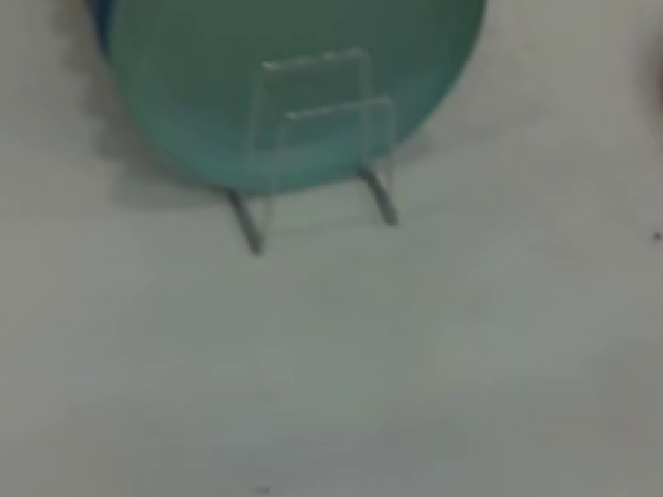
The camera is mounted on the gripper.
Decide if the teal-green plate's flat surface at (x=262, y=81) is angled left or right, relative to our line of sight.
Right

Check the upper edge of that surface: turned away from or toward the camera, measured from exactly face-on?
Toward

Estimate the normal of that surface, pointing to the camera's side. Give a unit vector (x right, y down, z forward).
[0.29, 0.74, -0.60]

